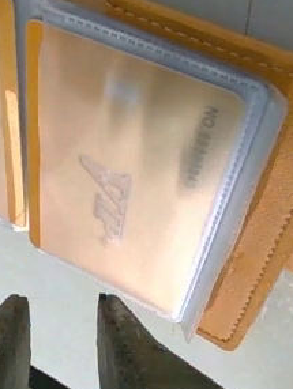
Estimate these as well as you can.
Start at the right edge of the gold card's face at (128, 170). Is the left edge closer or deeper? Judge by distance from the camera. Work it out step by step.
Normal (right, down, forward): [-0.43, 0.60, -0.67]
Result: Deeper
